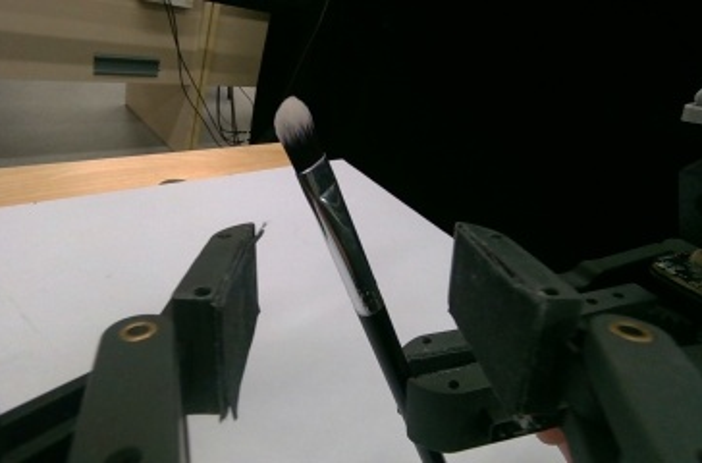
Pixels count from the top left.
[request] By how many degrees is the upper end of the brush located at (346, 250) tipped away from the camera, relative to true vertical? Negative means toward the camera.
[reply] -10
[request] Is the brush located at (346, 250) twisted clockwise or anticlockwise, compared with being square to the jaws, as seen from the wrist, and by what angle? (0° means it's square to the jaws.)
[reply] 22 degrees anticlockwise
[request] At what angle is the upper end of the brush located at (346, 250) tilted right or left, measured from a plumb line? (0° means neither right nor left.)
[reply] 38 degrees left
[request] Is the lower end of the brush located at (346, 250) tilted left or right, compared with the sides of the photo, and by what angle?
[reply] 23 degrees right
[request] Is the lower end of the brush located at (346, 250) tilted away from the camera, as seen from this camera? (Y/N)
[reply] Y
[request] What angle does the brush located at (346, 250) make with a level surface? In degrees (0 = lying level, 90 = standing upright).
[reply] 51 degrees
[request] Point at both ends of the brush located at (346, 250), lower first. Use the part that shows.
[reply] (412, 409) and (283, 99)
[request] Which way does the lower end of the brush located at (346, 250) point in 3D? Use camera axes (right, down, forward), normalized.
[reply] [0.33, 0.82, 0.47]
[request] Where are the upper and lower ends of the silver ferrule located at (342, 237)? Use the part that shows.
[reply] (311, 163) and (373, 313)
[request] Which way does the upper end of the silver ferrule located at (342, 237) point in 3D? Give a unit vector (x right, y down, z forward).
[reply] [-0.33, -0.83, -0.45]
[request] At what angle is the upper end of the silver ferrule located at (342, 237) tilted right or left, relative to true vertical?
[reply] 39 degrees left
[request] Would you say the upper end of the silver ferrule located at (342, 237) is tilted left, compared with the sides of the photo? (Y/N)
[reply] Y
